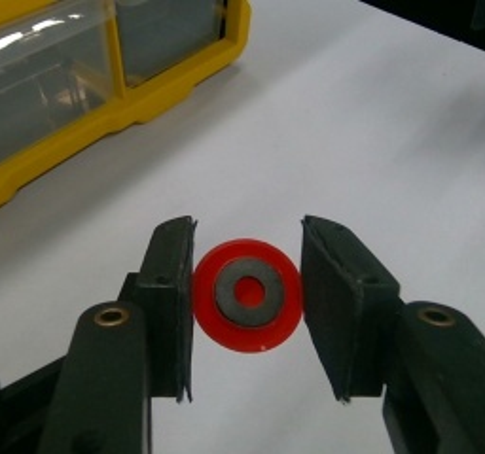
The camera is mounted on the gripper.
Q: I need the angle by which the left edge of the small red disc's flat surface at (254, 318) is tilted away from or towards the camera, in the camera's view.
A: 5° towards
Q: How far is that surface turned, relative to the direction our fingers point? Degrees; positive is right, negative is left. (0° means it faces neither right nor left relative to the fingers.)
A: -2
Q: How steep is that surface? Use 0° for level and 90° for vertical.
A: 30°
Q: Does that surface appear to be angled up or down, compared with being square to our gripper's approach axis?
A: up
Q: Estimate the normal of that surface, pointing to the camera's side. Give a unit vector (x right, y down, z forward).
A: [0.05, -0.12, -0.99]
